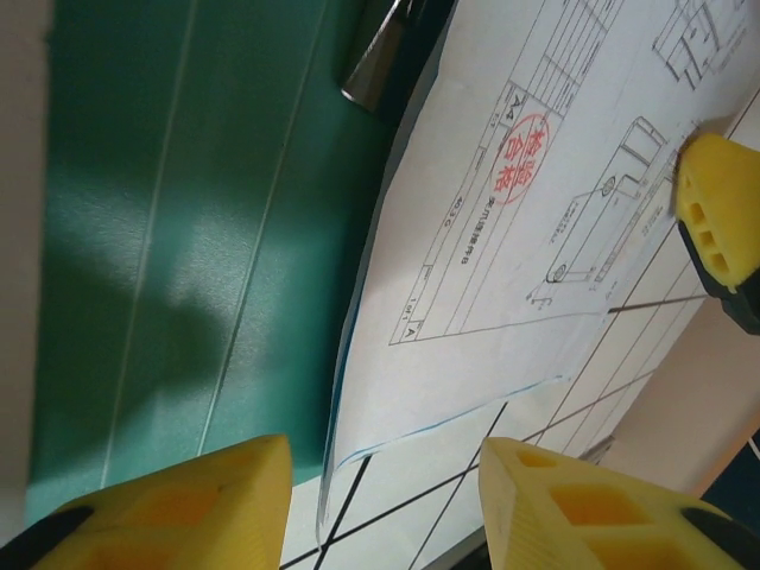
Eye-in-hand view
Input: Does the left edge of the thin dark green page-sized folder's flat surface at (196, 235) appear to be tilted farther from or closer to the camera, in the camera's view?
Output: Closer.
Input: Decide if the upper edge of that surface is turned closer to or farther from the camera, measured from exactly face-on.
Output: Closer.
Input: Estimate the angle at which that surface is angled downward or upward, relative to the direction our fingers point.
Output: 14 deg down.
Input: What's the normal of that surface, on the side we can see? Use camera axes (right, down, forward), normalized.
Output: (0.64, 0.50, -0.59)
